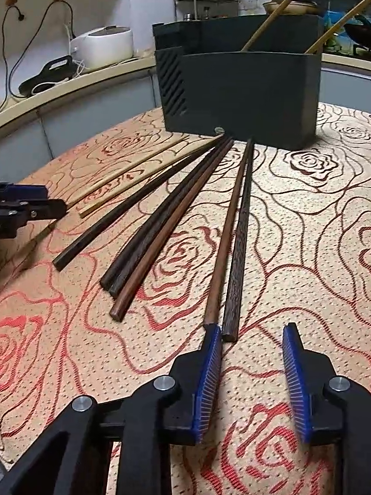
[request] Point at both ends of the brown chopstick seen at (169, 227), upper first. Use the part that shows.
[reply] (232, 140) and (113, 319)
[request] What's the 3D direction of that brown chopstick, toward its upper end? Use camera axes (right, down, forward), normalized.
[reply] [0.37, -0.66, 0.65]
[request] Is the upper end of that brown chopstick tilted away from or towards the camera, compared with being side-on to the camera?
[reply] away
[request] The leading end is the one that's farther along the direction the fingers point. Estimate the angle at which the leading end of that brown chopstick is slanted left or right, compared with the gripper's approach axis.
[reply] 14 degrees right
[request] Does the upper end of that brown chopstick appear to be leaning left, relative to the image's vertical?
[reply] no
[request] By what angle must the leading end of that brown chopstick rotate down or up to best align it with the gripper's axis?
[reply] turn it 32 degrees down
